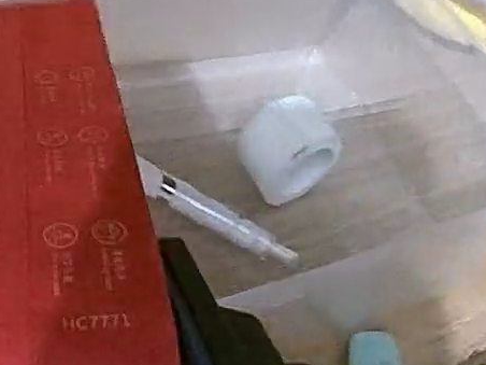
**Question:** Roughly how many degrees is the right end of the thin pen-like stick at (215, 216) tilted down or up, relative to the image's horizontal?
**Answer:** 30° down

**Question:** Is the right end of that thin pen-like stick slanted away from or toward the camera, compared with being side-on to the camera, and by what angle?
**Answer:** 7° away

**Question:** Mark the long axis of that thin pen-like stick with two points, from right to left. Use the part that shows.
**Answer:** (297, 264) and (131, 168)

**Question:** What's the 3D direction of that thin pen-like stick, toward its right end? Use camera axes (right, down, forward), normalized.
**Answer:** [0.86, 0.49, 0.13]

